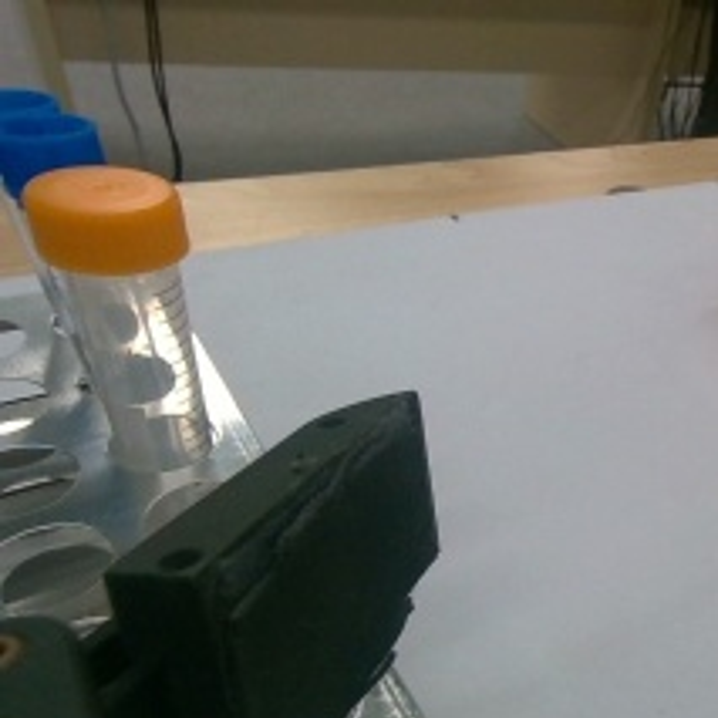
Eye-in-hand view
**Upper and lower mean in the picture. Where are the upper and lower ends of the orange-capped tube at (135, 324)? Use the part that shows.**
(100, 166) and (167, 470)

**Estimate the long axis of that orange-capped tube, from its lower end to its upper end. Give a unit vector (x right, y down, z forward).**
(0.02, -0.77, -0.64)

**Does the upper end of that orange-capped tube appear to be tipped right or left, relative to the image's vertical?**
Left

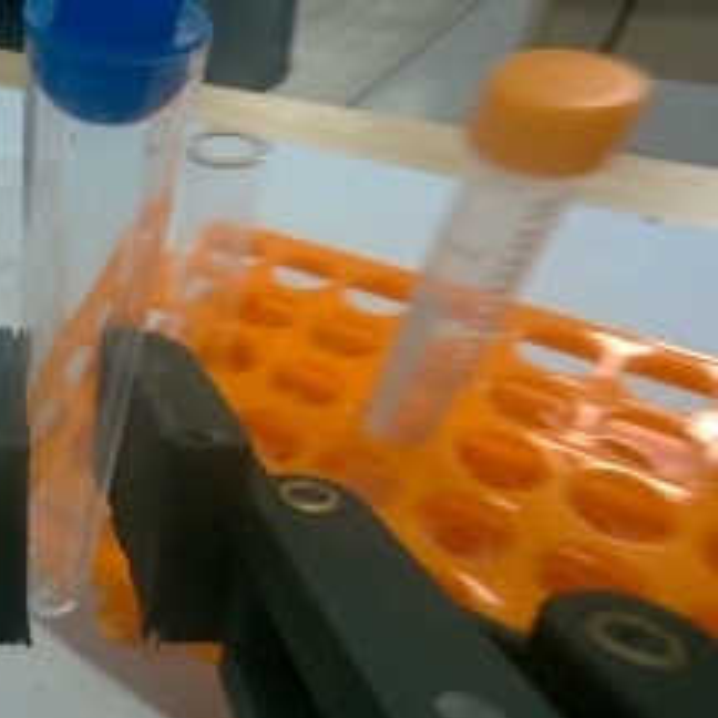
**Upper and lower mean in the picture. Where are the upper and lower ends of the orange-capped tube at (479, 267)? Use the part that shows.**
(587, 52) and (391, 444)

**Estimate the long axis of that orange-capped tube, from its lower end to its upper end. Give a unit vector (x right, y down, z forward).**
(0.22, -0.66, -0.72)

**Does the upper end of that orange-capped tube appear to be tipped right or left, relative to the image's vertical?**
Right

